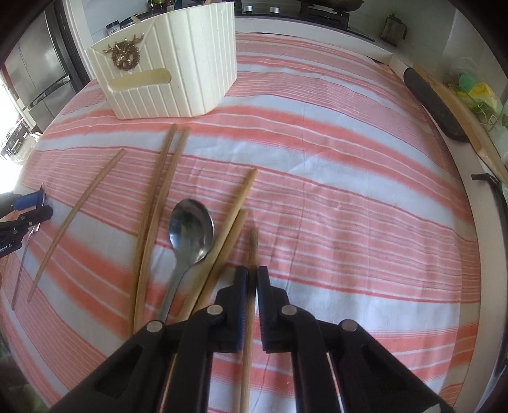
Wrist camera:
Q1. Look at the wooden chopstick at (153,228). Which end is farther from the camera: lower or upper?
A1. the upper end

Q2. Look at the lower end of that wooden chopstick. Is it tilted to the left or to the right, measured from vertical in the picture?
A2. left

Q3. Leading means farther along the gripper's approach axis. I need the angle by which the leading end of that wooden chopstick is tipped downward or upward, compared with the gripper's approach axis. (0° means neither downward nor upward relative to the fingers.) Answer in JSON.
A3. {"direction": "up", "degrees": 53}

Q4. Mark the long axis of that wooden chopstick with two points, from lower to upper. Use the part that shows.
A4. (137,333) and (188,128)

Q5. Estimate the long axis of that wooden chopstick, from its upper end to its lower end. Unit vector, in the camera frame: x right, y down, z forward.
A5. x=-0.09, y=0.89, z=-0.44

